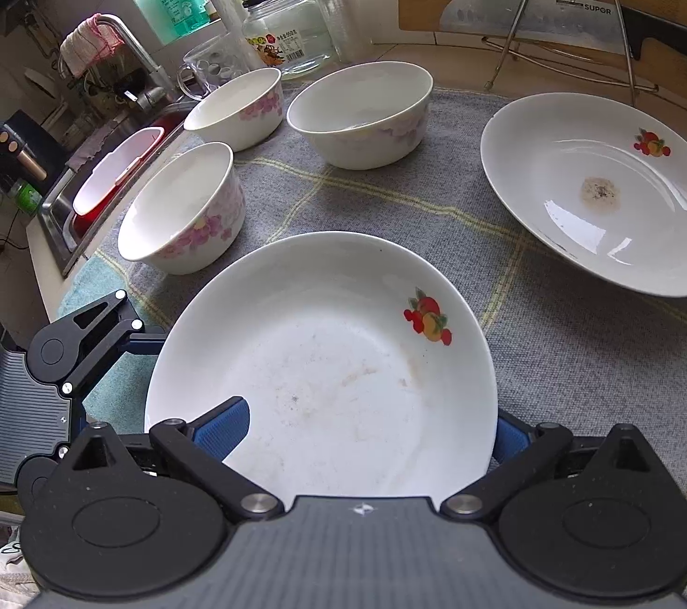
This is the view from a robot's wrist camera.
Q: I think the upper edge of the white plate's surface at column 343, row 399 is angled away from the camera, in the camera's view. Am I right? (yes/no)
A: yes
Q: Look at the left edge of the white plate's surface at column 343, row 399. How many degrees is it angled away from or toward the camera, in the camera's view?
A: 19° away from the camera
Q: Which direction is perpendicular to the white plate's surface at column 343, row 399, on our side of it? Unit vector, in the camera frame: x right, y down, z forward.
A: (-0.32, -0.44, -0.84)
